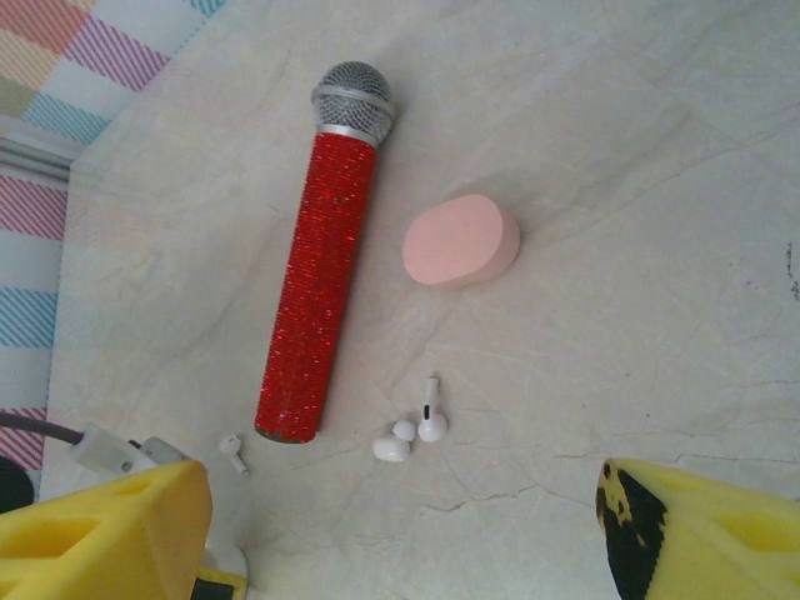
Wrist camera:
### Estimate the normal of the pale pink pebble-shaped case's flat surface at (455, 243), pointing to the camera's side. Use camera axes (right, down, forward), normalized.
[-0.63, -0.14, -0.77]

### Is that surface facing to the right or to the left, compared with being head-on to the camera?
left

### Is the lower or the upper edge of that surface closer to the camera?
lower

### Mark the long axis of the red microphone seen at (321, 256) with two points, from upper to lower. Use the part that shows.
(359, 62) and (285, 442)

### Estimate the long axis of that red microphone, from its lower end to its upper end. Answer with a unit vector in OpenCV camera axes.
[0.20, -0.98, -0.07]

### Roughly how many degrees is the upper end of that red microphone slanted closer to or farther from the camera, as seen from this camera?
1° closer

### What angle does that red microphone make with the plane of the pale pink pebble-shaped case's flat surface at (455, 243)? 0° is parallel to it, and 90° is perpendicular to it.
4°

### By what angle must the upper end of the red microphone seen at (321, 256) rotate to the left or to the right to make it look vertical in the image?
turn it 11° left

